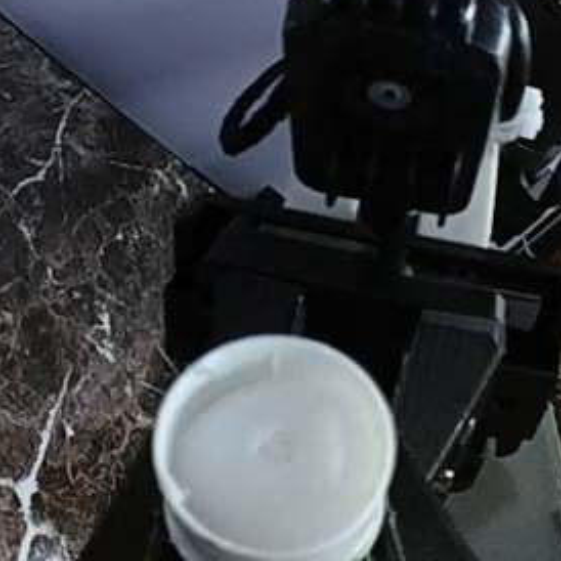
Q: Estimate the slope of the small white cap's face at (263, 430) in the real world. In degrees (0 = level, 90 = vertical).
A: 59°
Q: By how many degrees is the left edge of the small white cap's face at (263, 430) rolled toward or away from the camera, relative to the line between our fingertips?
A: 1° away
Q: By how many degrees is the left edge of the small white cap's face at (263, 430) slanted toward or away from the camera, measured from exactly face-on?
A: 2° away
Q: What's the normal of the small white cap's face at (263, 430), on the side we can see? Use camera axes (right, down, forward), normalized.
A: (0.00, 0.00, -1.00)
